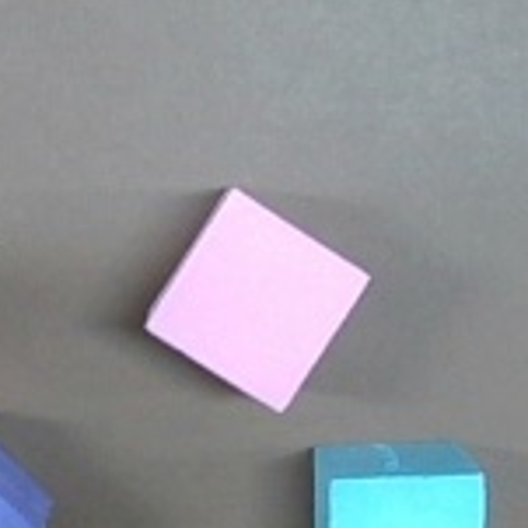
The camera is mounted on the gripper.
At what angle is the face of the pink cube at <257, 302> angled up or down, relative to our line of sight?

Down by 7 degrees

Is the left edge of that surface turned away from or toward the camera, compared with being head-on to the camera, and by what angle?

Toward by 2 degrees

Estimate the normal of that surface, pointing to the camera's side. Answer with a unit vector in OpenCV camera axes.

x=0.05, y=0.09, z=-0.99

